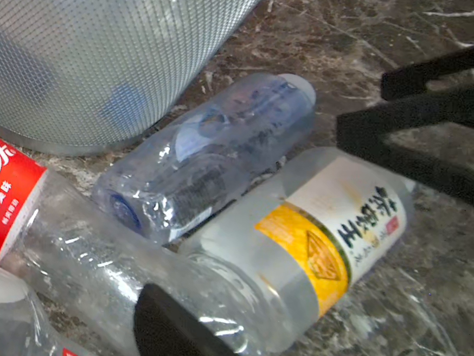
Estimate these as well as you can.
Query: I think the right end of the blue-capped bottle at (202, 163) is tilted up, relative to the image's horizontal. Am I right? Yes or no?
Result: Yes
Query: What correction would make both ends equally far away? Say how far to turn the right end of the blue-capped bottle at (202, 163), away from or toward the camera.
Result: Turn it toward the camera by 44°
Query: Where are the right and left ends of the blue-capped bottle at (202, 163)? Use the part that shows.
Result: (309, 83) and (115, 228)
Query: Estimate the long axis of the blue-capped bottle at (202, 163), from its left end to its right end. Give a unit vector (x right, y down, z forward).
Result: [0.54, -0.50, 0.68]
